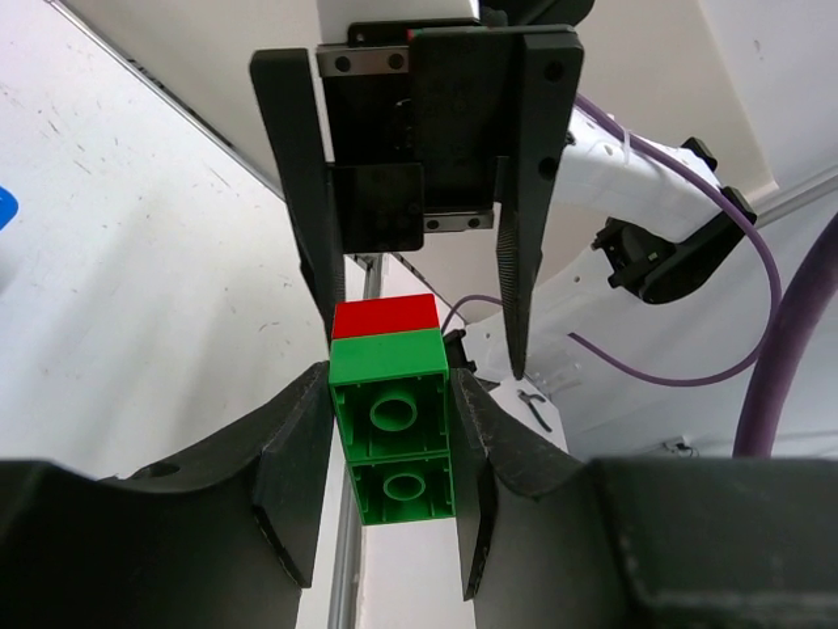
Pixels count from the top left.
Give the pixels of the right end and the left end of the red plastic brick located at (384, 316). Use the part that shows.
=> (437, 311) and (331, 321)
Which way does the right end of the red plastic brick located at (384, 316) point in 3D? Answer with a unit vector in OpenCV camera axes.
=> x=0.99, y=-0.10, z=0.04
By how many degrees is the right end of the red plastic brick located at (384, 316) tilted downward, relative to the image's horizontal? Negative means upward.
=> -6
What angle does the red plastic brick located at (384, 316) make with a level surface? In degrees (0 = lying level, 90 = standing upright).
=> 52°
